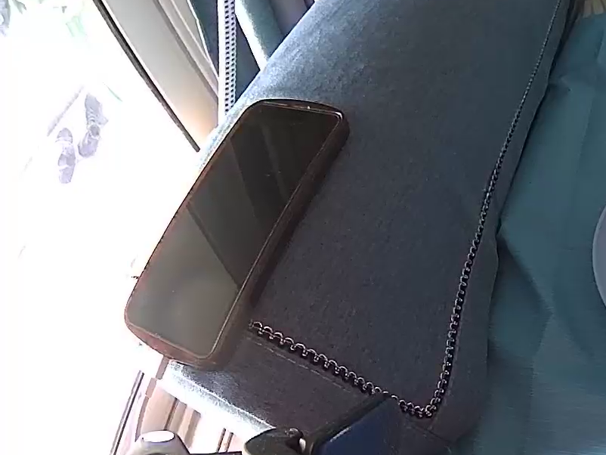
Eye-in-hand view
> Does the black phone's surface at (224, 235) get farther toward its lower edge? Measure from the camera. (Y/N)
N
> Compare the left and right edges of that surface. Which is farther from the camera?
left
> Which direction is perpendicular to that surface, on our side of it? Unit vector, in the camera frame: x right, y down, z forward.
x=-0.31, y=-0.55, z=-0.78
